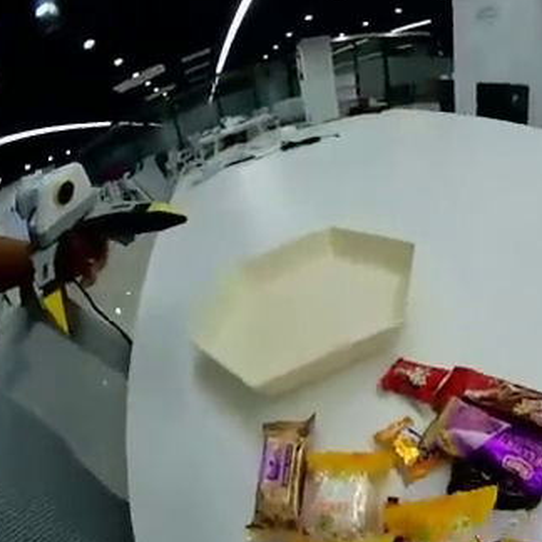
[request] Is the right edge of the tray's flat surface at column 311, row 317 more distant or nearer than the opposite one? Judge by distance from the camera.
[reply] Nearer
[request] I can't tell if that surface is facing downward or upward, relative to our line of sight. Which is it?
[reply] Upward
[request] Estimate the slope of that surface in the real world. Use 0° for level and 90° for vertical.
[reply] 1°
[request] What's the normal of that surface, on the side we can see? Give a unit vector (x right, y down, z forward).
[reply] x=-0.35, y=-0.82, z=-0.45
